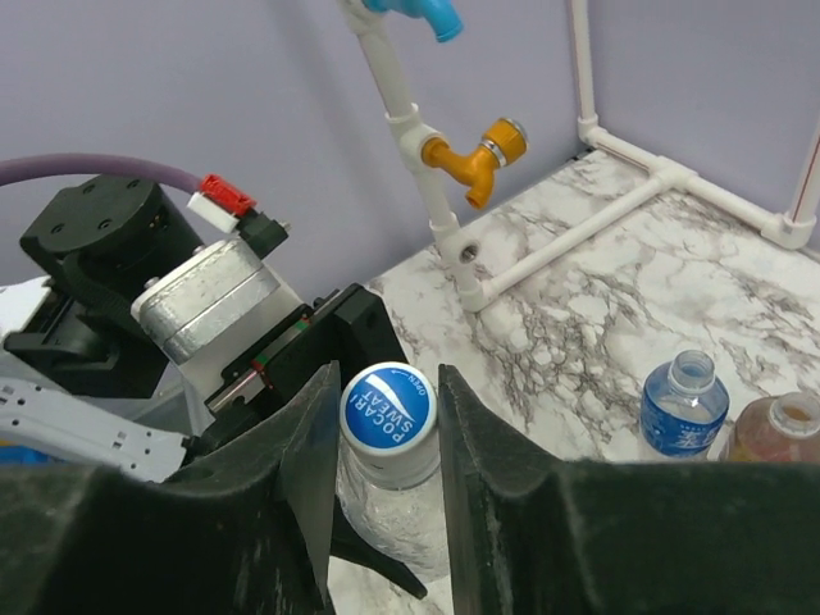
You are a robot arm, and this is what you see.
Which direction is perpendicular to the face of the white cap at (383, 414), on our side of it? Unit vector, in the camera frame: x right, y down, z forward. [-0.04, -0.43, -0.90]
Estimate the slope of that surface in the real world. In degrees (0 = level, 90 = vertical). 21 deg
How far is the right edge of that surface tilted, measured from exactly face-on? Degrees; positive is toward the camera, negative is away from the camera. 5
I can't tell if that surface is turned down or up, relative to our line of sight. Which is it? Up
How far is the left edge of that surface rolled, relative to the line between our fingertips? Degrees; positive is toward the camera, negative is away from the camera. -1
